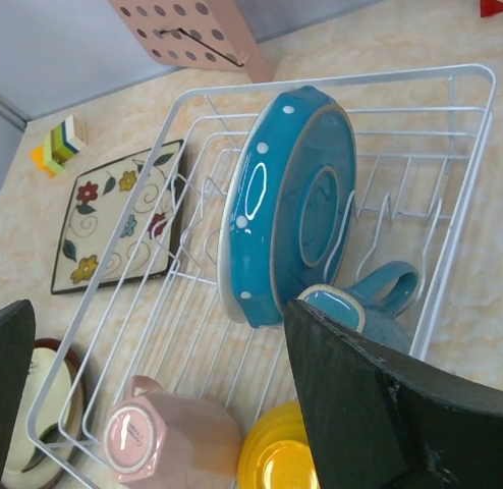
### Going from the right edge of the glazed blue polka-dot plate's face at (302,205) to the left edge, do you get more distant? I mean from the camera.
no

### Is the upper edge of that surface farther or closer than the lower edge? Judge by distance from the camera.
closer

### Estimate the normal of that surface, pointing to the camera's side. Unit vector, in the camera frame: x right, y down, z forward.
[0.86, 0.18, -0.48]

